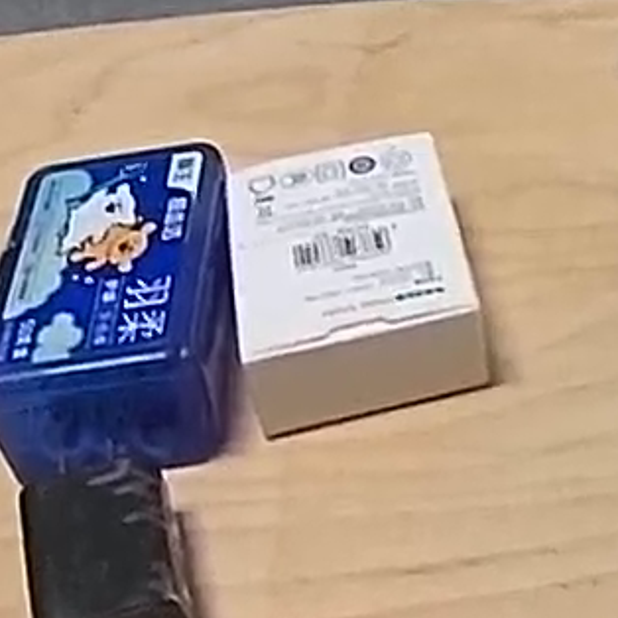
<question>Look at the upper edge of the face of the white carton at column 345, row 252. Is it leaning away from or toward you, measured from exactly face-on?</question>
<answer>Away.</answer>
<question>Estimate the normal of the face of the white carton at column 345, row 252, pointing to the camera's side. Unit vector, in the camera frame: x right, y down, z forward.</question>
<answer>x=-0.18, y=-0.75, z=-0.64</answer>
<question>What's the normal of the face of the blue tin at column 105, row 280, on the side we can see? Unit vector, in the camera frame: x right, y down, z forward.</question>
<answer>x=-0.19, y=-0.76, z=-0.62</answer>
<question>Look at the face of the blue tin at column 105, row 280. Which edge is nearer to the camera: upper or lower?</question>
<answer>Lower.</answer>
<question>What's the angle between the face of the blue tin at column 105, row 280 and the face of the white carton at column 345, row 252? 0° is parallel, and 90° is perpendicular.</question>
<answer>1°.</answer>
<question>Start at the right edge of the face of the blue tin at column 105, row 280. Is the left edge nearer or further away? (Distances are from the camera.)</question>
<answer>Further away.</answer>
